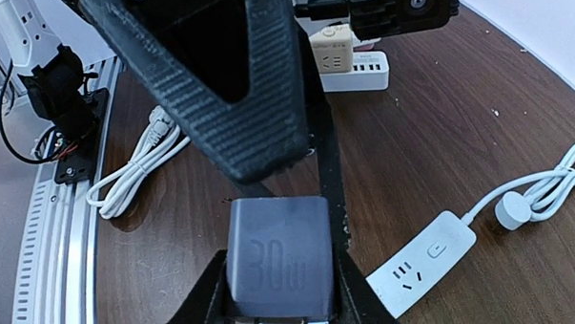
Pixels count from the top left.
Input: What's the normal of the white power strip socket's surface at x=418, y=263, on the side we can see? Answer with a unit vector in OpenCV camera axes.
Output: (-0.12, -0.59, -0.80)
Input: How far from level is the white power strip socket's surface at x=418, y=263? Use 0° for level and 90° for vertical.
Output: 0°
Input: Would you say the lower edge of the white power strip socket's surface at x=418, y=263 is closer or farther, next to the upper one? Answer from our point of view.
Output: closer
